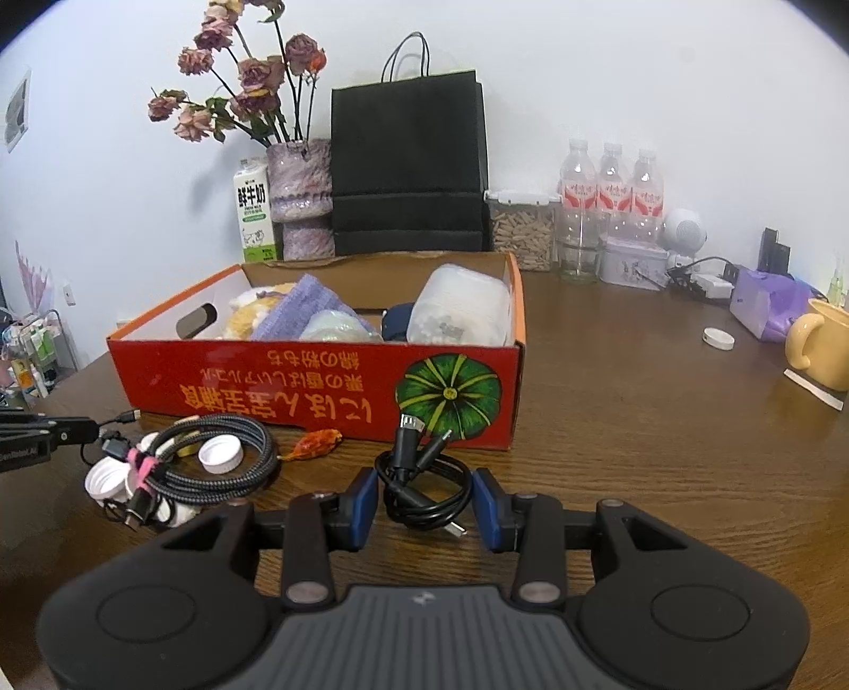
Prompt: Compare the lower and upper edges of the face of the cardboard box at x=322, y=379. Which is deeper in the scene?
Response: lower

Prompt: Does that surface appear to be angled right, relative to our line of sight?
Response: no

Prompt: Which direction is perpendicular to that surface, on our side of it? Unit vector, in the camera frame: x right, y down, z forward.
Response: [-0.17, 0.46, -0.87]

